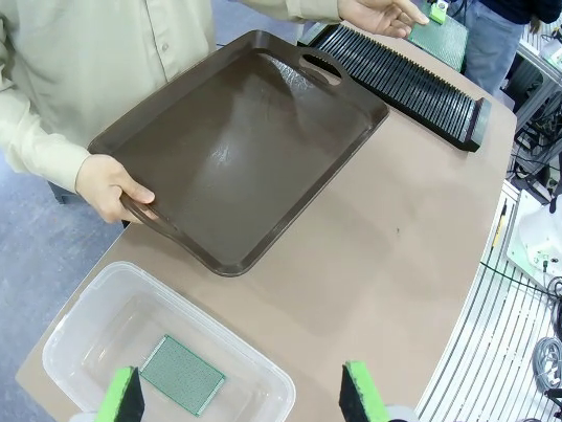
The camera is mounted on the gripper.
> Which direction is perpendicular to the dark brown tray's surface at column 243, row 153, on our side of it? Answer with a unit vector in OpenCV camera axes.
(0.11, -0.48, -0.87)
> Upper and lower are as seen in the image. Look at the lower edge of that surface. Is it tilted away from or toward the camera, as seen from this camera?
Toward the camera.
